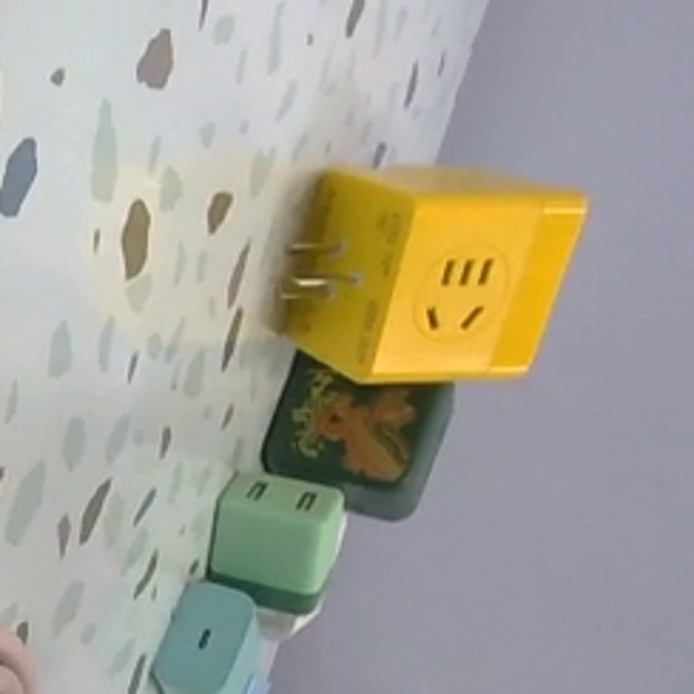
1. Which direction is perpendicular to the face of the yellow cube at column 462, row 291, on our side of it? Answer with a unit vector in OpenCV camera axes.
x=0.47, y=0.28, z=-0.84
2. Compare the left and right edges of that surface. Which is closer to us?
Left
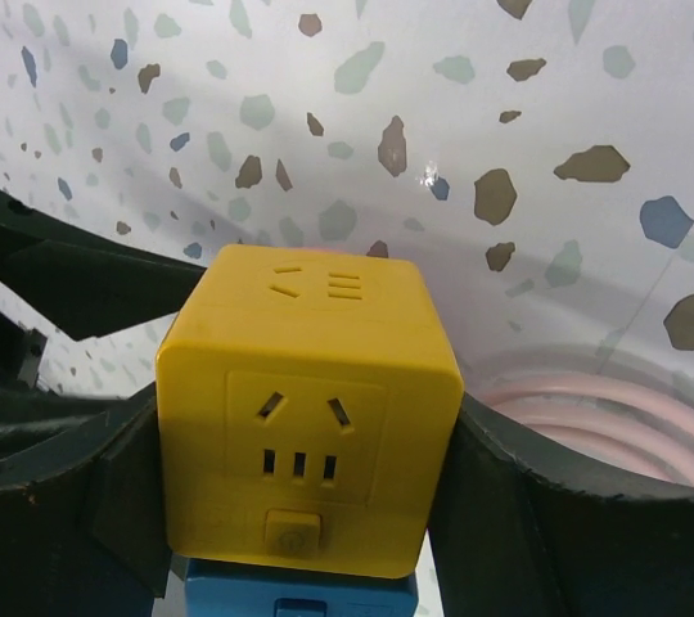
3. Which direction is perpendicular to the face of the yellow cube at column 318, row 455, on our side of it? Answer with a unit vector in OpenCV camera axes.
x=0.05, y=0.40, z=-0.91
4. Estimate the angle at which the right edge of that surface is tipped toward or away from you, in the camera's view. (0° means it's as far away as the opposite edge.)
0°
